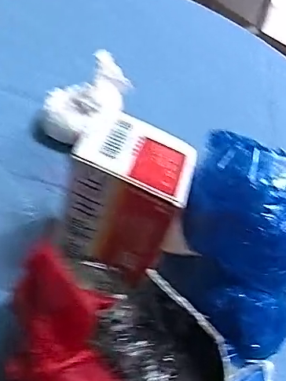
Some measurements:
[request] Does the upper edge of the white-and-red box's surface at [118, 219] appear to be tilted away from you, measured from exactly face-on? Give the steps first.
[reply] Normal (right, down, forward): (-0.19, 0.47, -0.86)
Result: No.
